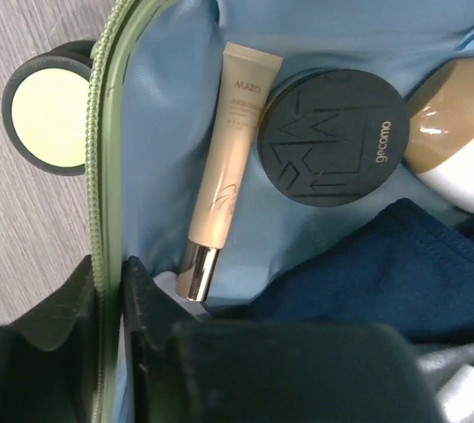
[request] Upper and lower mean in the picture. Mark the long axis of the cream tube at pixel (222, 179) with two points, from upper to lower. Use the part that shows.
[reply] (255, 46) and (191, 300)
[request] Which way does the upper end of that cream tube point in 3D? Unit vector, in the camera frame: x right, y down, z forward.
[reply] (0.24, -0.97, -0.07)
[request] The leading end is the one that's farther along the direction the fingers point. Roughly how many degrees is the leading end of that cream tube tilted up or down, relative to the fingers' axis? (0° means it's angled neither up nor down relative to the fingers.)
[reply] up by 49°
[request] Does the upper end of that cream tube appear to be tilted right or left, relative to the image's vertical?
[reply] right
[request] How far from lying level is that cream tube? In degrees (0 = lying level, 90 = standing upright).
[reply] 15°
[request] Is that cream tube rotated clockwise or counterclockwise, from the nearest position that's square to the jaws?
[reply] clockwise
